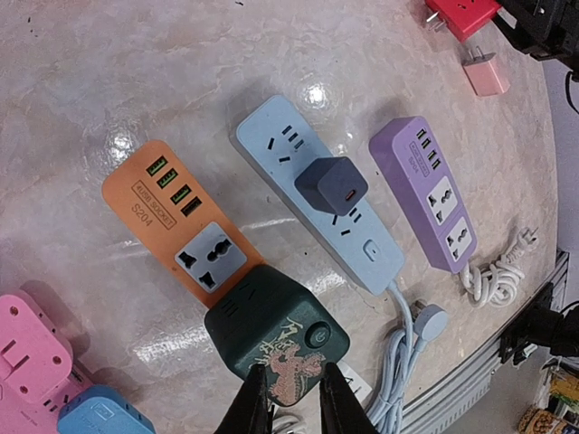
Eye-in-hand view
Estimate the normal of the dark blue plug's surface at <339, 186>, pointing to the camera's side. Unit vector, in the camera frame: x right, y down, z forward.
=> [0.36, 0.12, -0.92]
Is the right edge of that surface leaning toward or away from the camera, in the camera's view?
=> Away from the camera
